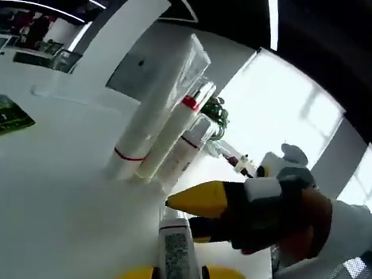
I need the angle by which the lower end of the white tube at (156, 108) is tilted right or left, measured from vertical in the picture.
left by 34 degrees
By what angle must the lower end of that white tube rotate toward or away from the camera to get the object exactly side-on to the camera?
turn it toward the camera by 3 degrees
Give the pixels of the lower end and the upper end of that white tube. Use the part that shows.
(114, 180) and (207, 43)
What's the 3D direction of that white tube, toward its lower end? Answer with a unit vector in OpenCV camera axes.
(-0.57, 0.82, 0.10)
